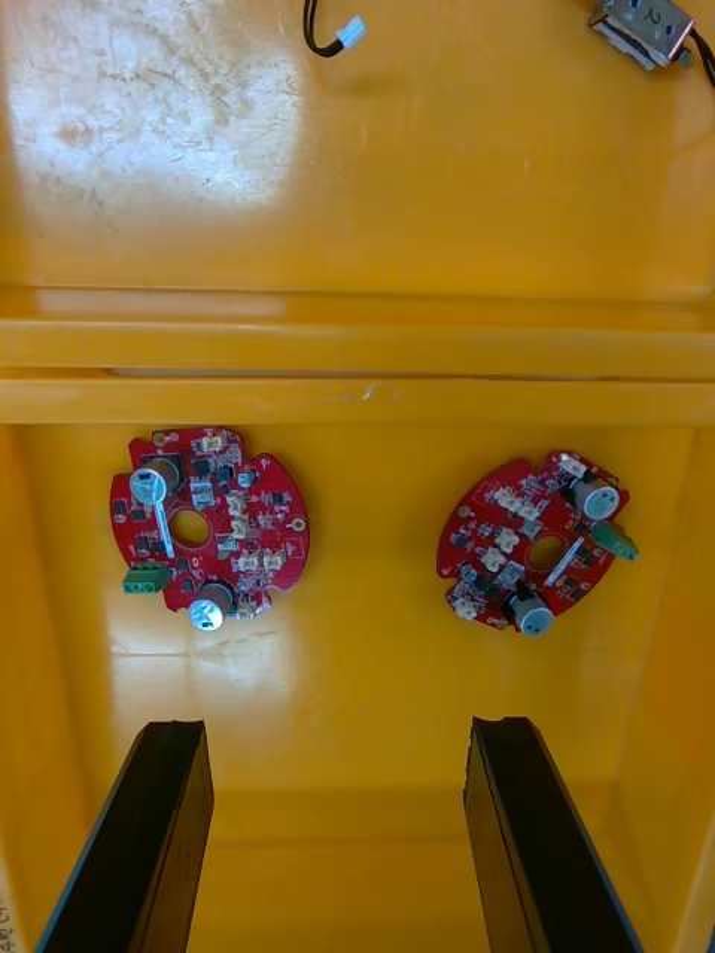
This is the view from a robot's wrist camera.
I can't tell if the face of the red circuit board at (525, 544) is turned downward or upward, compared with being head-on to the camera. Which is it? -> Downward.
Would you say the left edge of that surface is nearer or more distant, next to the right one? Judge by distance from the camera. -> Nearer.
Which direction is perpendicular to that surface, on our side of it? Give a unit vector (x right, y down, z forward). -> [0.20, 0.42, -0.89]
